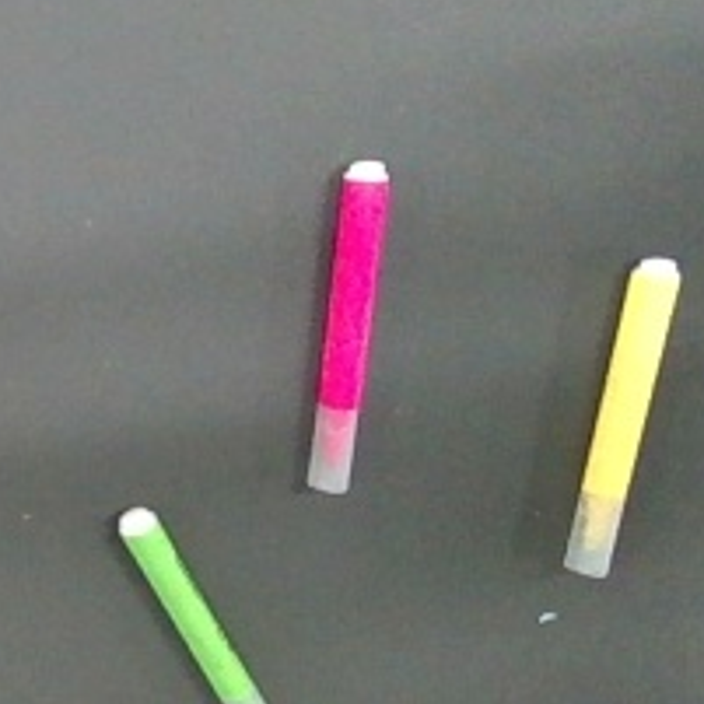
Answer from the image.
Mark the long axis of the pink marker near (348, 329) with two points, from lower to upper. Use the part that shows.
(327, 492) and (370, 162)
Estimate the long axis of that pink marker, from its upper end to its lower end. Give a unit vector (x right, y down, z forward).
[-0.11, 0.96, 0.26]
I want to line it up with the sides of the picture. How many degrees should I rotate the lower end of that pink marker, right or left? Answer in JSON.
{"turn": "right", "degrees": 7}
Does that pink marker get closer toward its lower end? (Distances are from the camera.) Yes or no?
No
